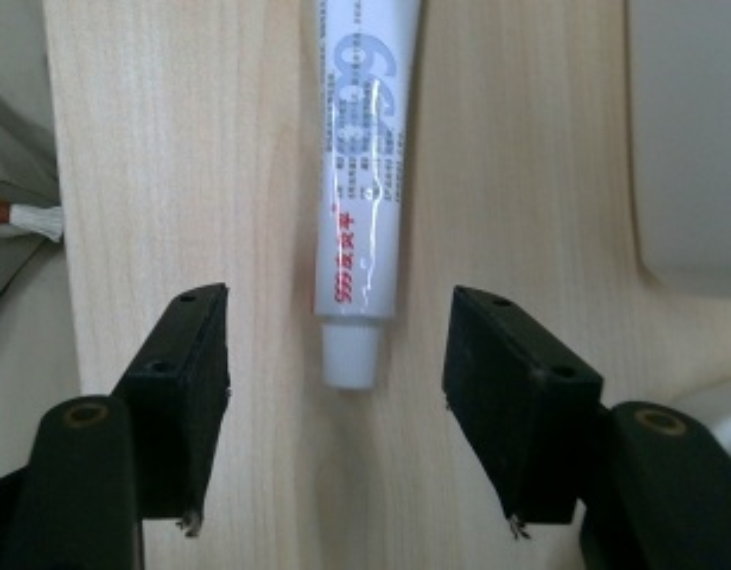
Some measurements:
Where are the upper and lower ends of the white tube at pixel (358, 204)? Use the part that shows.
(371, 0) and (346, 387)
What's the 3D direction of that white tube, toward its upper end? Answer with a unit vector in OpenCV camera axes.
x=0.06, y=-1.00, z=0.04
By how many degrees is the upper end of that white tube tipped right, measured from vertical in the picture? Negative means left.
4
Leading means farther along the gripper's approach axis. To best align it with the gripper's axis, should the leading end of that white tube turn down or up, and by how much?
turn it down by 70°
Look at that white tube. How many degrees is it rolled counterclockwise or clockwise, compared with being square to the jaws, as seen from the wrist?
clockwise by 4°
